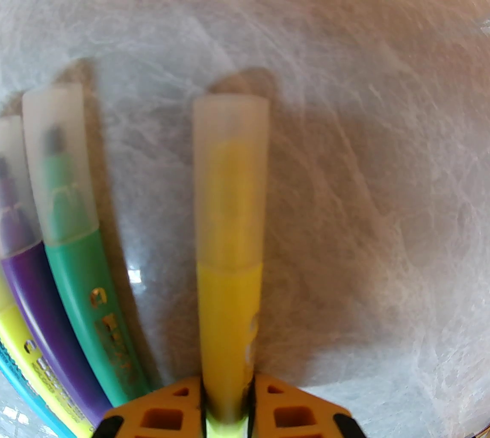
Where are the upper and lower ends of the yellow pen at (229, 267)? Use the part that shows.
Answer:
(231, 94) and (225, 436)
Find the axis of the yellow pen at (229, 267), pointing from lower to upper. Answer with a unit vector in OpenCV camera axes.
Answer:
[0.03, -0.96, -0.29]
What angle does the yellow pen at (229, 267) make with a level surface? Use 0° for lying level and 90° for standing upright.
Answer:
1°
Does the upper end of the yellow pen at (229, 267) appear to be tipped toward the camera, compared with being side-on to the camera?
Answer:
Yep
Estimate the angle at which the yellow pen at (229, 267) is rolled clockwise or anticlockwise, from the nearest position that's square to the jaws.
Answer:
Clockwise by 1°
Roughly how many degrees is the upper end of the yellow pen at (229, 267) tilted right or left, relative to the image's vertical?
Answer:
Right by 1°
